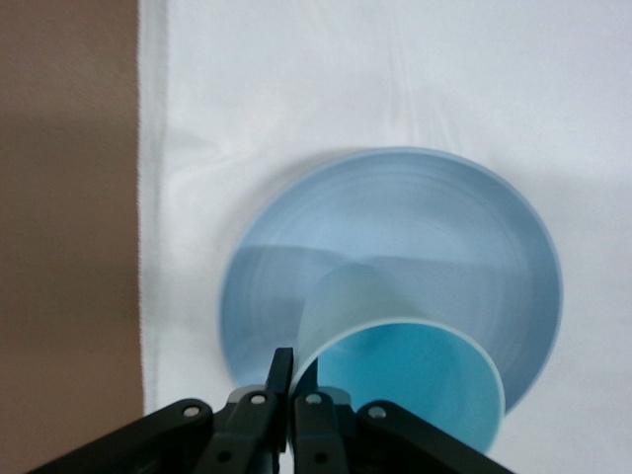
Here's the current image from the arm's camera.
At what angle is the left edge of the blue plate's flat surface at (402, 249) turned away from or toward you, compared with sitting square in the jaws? toward me by 2 deg
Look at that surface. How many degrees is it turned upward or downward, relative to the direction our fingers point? downward by 9 deg
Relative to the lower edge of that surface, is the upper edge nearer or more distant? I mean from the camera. nearer
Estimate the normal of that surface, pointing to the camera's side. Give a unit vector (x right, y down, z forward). x=0.02, y=0.22, z=-0.97
